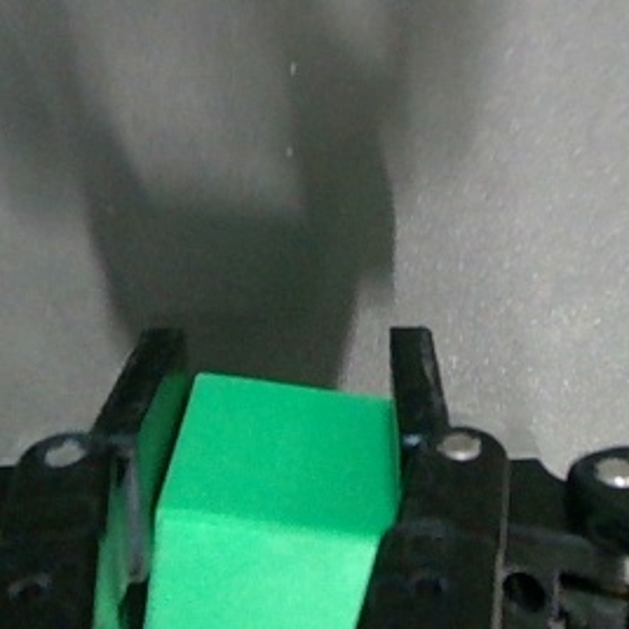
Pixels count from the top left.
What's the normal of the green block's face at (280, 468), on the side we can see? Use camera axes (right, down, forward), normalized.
x=0.05, y=-0.84, z=-0.55
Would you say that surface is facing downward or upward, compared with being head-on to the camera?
Up
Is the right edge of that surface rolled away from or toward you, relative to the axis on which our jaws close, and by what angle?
Away by 5 degrees
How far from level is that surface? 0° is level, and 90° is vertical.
89 degrees
